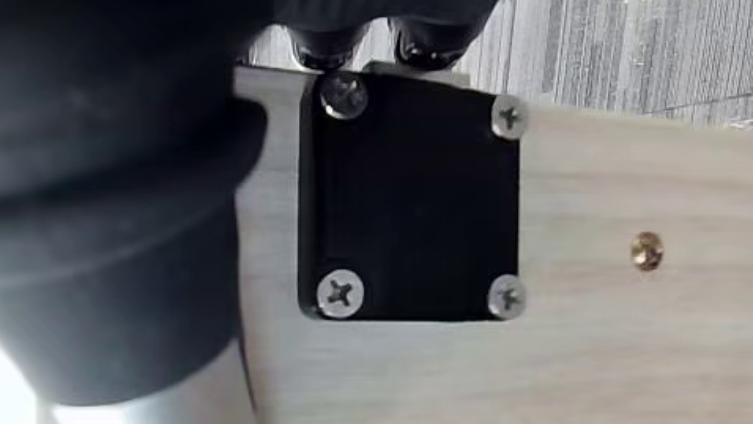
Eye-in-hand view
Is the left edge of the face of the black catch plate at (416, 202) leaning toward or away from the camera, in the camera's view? toward the camera
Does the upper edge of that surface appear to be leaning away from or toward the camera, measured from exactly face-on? away from the camera
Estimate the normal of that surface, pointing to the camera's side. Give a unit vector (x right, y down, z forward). x=0.44, y=-0.13, z=-0.89
